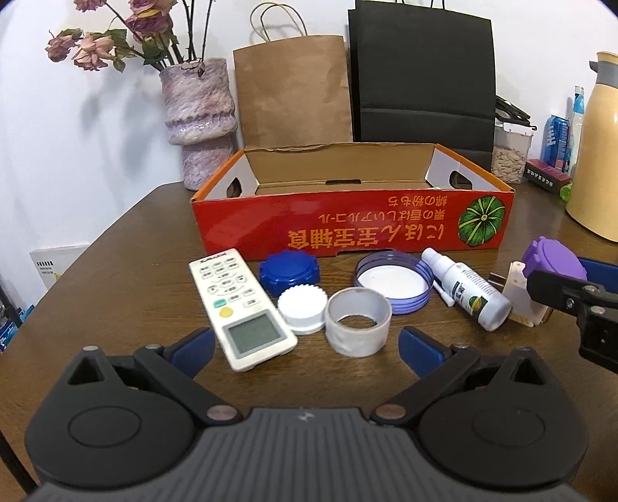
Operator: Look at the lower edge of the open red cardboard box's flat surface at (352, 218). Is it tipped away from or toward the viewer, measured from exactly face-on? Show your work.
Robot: Normal (right, down, forward): x=0.00, y=0.57, z=-0.82
Result: Away.
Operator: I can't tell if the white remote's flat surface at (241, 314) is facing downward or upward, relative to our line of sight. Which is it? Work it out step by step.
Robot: Normal (right, down, forward): x=0.00, y=-0.80, z=-0.60
Result: Up.
